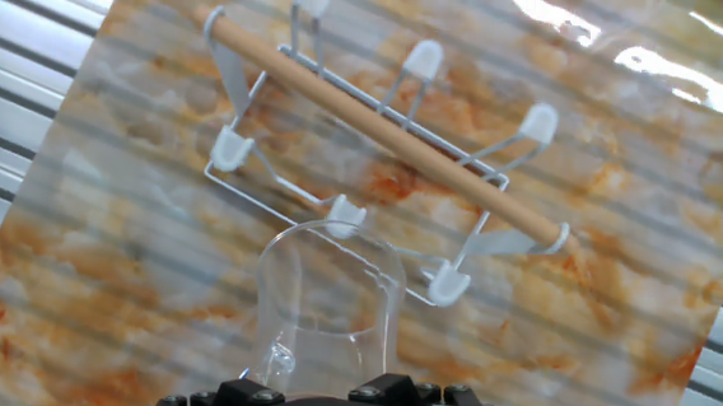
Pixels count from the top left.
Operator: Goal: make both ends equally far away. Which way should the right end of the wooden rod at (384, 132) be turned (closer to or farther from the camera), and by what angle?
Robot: 0 degrees.
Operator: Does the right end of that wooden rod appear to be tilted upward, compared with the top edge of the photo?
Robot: No.
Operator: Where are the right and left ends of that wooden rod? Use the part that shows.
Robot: (556, 240) and (212, 23)
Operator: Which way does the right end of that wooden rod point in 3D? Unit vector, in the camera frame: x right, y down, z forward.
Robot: (0.85, 0.53, 0.03)
